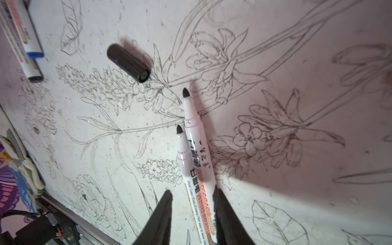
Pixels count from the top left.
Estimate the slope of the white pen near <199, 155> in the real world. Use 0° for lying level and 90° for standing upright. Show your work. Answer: Ends: lower <216, 242>; upper <186, 87>
Axis, upper to lower (right, down, forward): x=0.19, y=0.95, z=0.25
Up: x=-0.40, y=0.32, z=-0.86
Result: 0°
